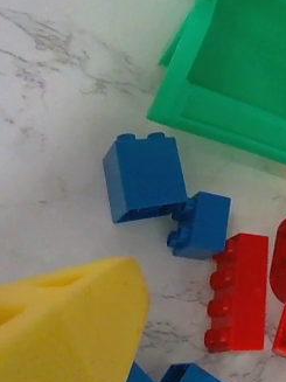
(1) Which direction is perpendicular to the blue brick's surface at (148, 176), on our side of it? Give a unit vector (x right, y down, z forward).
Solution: x=0.23, y=-0.29, z=-0.93
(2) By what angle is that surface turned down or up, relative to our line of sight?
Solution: Up by 19°
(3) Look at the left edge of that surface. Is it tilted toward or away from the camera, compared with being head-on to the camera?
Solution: Toward
